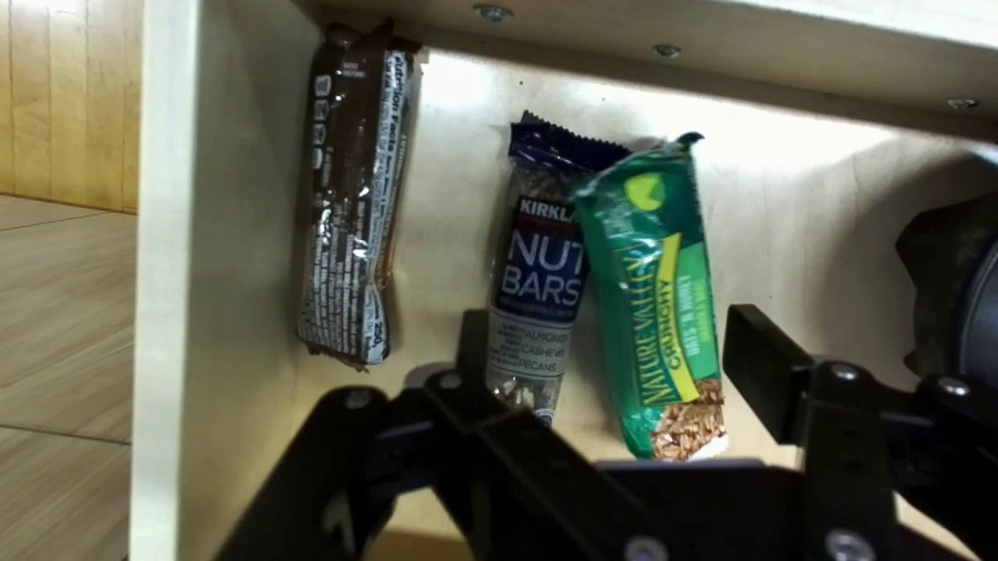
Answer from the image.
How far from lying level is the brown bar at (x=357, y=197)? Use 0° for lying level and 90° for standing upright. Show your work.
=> Ends: lower (x=331, y=364); upper (x=385, y=20)
Axis, upper to lower (right, down, forward): [-0.19, 0.98, 0.11]
Up: [-0.03, 0.21, -0.98]
Result: 6 degrees
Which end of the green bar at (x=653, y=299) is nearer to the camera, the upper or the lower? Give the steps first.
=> Ends: upper (x=627, y=144); lower (x=679, y=461)
Axis, lower to upper (right, down, forward): [-0.21, -0.95, -0.22]
Result: The upper end
